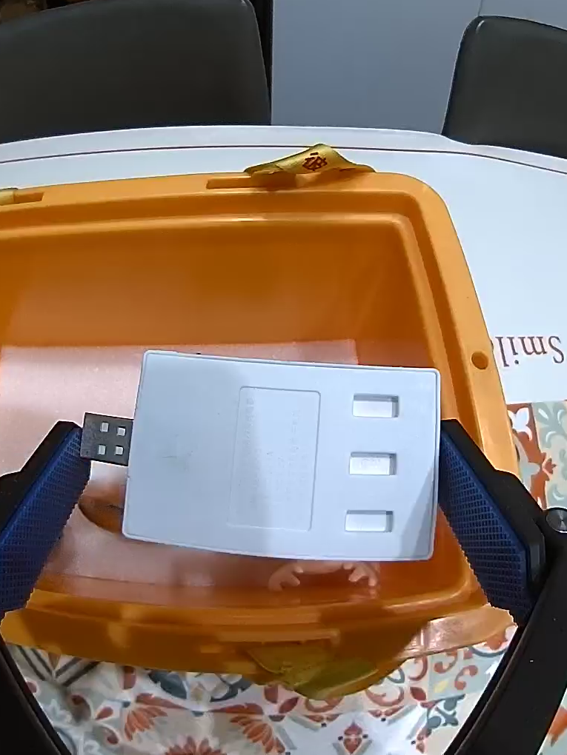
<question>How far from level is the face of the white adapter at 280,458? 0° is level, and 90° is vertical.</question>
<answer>12°</answer>
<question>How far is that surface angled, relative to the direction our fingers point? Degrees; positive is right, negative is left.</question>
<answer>-3</answer>
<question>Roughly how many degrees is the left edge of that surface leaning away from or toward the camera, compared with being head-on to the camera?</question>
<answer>toward the camera by 1°</answer>
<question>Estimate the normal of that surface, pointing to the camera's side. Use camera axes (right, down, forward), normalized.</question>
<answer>(0.02, -0.19, -0.98)</answer>
